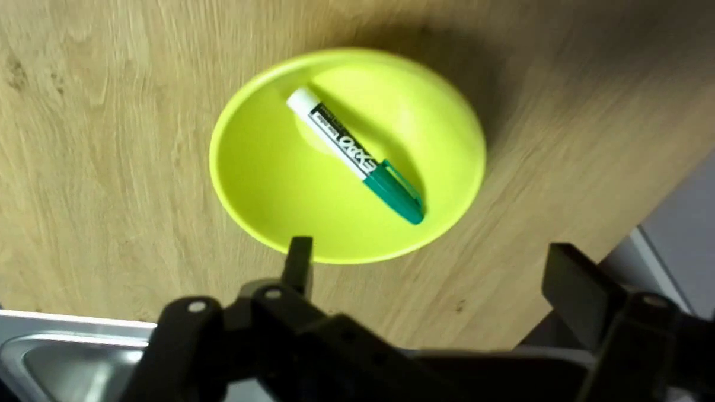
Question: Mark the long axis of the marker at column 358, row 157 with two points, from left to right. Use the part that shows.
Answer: column 292, row 94 and column 423, row 219

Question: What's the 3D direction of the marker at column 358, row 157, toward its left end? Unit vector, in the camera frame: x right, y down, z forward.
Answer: [-0.72, -0.68, -0.14]

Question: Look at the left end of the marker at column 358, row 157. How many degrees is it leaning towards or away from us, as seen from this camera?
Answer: towards by 5°

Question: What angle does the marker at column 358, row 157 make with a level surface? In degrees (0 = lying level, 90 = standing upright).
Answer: 23°

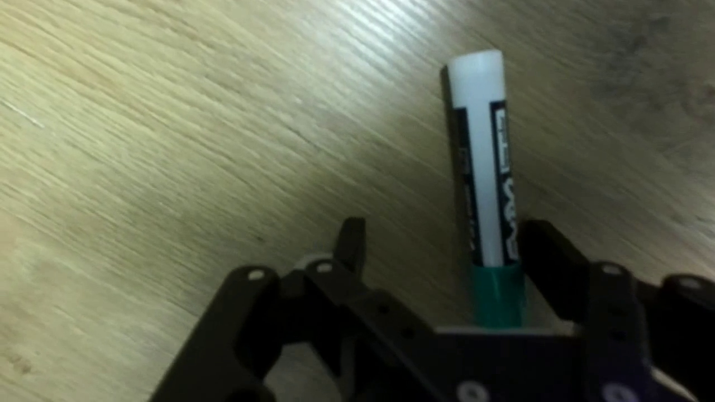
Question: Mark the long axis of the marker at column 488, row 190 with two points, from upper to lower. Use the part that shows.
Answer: column 476, row 52 and column 501, row 327

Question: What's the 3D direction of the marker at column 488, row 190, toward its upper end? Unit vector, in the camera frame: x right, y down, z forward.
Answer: [-0.13, -0.99, -0.11]

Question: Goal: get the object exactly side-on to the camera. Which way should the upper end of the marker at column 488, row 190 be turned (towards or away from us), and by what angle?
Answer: turn it away from us by 8°

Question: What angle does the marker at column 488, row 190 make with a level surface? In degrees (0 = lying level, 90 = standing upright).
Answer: 3°

